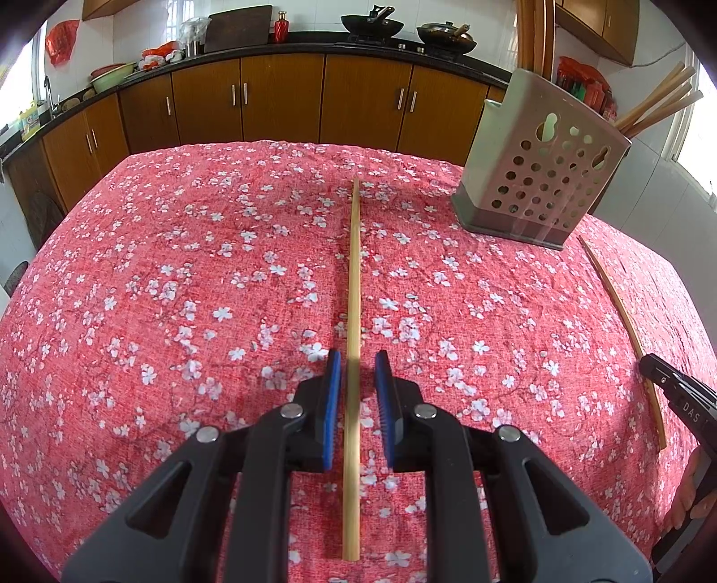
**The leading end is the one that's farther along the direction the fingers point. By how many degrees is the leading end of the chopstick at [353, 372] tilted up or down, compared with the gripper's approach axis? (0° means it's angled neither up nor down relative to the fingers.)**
Up by 36°.

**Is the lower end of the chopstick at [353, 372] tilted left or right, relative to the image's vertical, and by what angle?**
Left by 1°.

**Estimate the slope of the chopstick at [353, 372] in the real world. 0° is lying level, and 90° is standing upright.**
0°.

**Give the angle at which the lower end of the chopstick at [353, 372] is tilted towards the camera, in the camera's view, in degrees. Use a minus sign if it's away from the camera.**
38

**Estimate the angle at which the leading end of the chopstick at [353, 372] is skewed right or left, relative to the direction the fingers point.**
Right by 1°.

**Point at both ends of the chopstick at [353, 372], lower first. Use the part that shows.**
[350, 561] and [356, 178]

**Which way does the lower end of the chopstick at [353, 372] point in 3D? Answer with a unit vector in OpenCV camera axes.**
x=-0.01, y=0.78, z=-0.63

